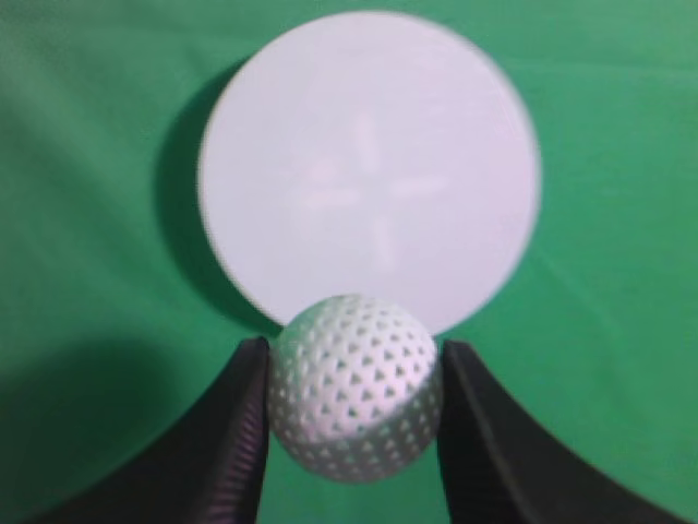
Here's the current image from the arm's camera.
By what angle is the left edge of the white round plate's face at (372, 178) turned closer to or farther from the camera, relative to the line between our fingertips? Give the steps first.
Normal (right, down, forward): (0.06, 0.25, -0.97)
Line between the fingertips: (1.00, 0.01, 0.00)
Result: 4° closer
